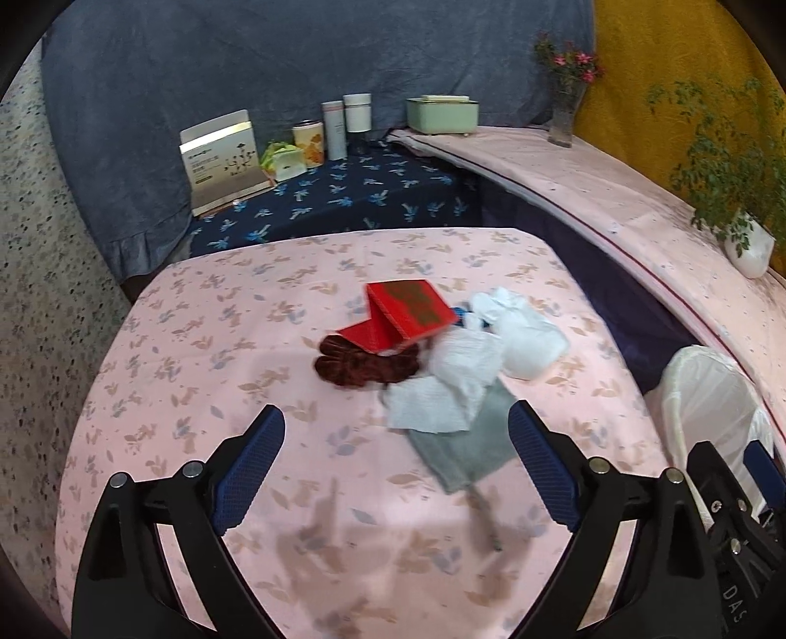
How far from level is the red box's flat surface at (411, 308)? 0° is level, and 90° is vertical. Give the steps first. Normal (right, down, forward): [0.58, -0.62, -0.53]
Up: [-0.05, -0.68, -0.73]
Result: 38°.
